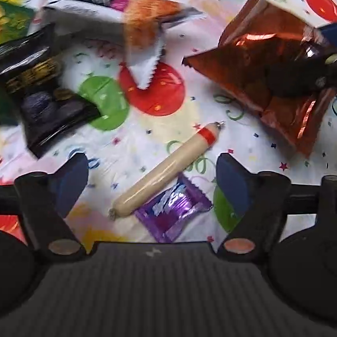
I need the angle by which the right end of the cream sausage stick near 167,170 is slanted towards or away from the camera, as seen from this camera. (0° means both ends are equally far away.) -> Away by 5°
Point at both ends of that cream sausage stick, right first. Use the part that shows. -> 223,121 and 110,217
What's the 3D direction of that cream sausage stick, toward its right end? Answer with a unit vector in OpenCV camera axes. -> [0.75, -0.65, 0.08]
